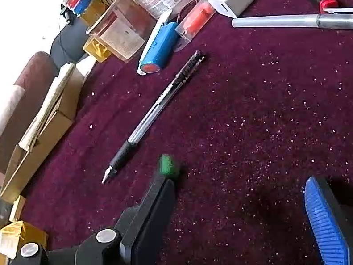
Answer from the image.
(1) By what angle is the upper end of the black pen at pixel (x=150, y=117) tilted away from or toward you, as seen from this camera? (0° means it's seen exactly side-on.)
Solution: toward by 6 degrees
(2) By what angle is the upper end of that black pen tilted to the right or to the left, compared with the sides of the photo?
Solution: right by 37 degrees
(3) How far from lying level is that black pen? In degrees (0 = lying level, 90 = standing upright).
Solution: 1 degree
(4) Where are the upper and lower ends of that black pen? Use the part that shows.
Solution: (x=202, y=52) and (x=102, y=183)
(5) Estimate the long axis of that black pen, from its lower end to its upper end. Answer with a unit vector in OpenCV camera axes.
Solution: (0.61, -0.79, -0.08)
